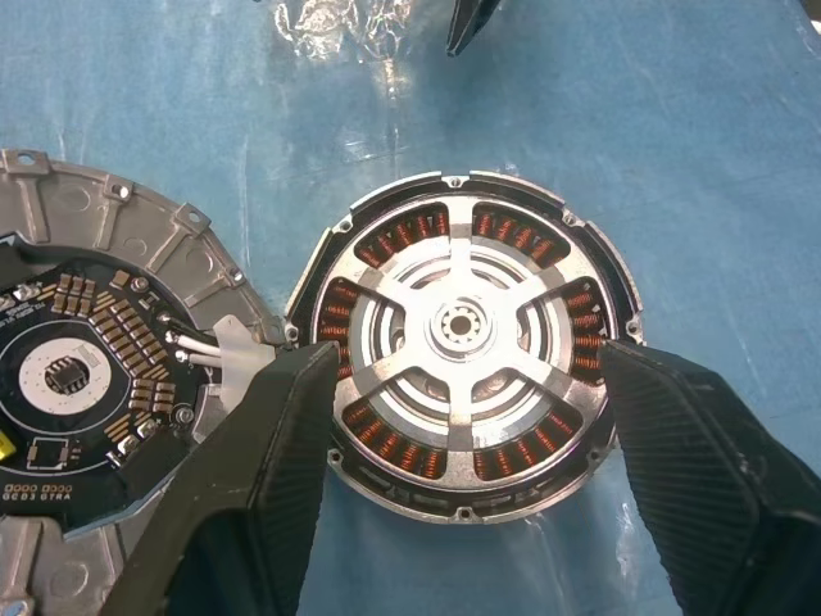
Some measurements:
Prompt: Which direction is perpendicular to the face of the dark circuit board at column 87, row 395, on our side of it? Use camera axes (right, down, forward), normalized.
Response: x=0.62, y=-0.26, z=-0.74

